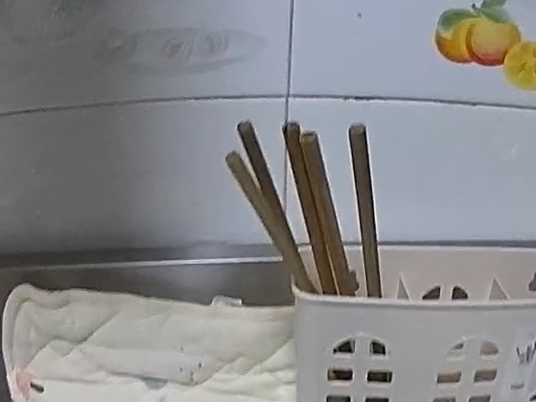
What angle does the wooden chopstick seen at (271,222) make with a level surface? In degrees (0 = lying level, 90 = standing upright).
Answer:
61 deg
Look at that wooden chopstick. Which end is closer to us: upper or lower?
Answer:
the upper end
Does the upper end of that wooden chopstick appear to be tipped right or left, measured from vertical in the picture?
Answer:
left
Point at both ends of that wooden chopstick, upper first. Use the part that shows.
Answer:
(230,151) and (312,292)
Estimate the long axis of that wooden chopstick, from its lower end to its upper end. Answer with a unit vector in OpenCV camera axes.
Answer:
x=-0.42, y=-0.74, z=-0.52
